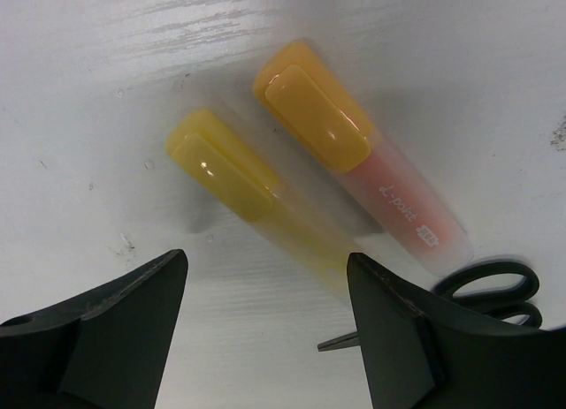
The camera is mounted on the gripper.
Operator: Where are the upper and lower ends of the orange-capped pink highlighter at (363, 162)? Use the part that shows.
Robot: (271, 59) and (458, 268)
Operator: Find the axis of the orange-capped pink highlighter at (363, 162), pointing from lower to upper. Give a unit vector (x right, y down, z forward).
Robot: (-0.68, -0.59, -0.43)
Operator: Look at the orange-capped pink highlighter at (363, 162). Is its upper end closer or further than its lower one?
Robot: closer
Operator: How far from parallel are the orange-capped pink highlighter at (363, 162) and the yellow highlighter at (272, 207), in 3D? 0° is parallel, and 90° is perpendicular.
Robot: 1 degree
